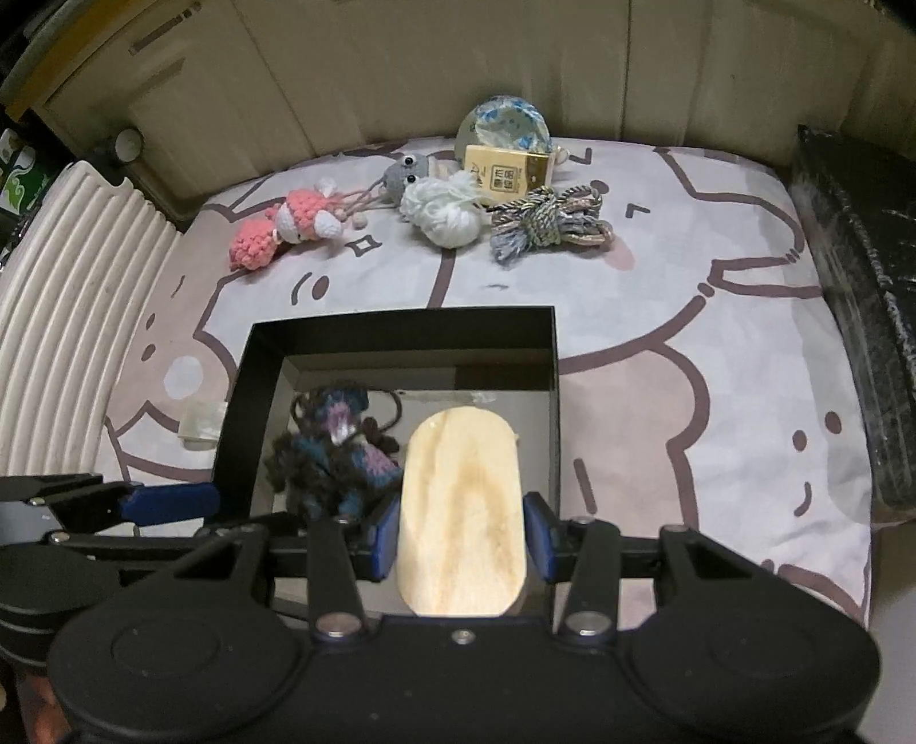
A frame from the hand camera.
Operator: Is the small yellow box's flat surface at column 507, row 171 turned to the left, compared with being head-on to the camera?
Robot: Yes
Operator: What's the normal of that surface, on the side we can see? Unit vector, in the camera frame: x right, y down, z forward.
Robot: [-0.39, 0.37, -0.84]
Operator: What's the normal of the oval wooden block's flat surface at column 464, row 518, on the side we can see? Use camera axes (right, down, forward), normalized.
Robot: [-0.05, -0.75, -0.66]
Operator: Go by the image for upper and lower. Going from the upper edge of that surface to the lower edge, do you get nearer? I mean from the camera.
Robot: Yes
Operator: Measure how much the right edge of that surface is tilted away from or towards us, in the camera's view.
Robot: 3° towards
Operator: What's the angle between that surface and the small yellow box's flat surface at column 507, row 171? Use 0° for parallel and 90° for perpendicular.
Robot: 73°
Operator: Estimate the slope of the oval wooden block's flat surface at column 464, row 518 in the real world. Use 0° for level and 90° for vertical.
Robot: 24°
